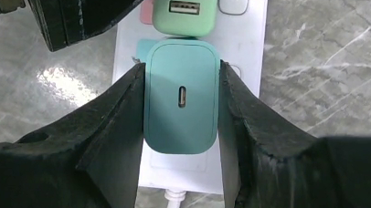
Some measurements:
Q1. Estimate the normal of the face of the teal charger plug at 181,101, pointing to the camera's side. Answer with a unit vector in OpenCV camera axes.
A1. x=0.06, y=0.15, z=-0.99

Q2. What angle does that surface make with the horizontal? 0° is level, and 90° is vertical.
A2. 5 degrees

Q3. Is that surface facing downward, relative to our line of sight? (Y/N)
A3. Y

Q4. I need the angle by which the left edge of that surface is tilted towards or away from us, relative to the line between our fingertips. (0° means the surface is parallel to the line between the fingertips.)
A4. towards by 6 degrees

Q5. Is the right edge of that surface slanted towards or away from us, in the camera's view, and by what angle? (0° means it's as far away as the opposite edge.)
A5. away by 3 degrees

